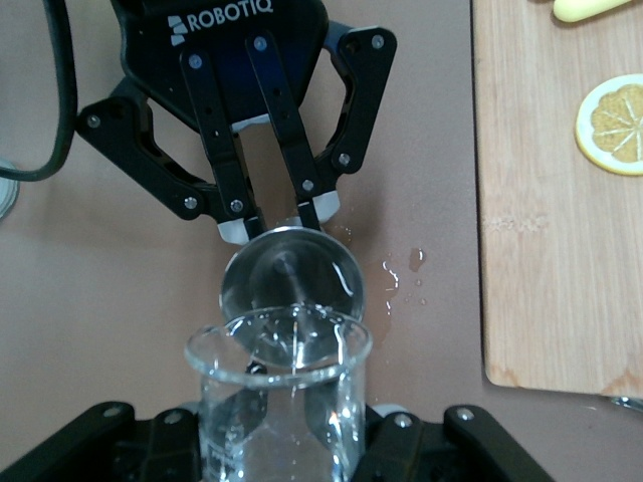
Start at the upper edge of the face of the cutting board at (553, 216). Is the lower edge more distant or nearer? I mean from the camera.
Nearer.
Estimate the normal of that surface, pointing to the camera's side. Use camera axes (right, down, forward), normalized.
x=-0.31, y=-0.20, z=-0.93
